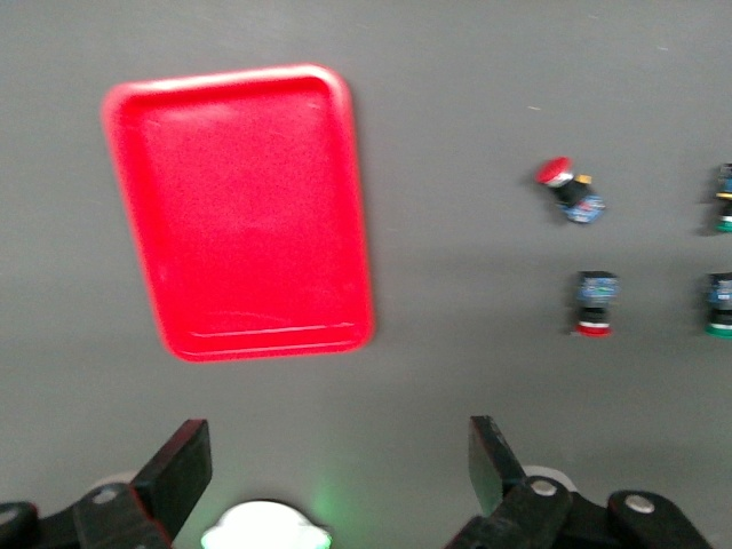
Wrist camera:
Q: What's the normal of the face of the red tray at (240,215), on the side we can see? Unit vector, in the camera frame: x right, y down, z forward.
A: x=-0.03, y=0.30, z=-0.95
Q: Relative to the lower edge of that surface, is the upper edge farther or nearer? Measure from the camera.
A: Nearer
